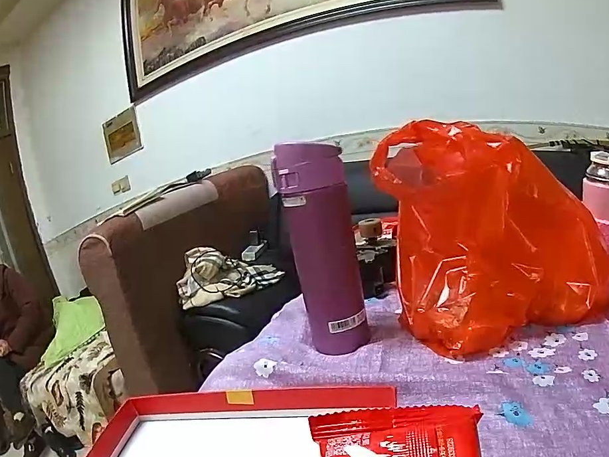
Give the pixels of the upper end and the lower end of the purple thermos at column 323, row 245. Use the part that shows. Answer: column 306, row 137 and column 344, row 354
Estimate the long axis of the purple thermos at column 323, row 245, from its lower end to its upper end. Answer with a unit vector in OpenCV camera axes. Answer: [-0.20, -0.96, -0.19]
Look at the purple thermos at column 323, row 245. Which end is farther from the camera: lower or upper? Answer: The lower end.
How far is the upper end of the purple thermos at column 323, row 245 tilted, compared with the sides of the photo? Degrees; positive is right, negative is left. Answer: -10
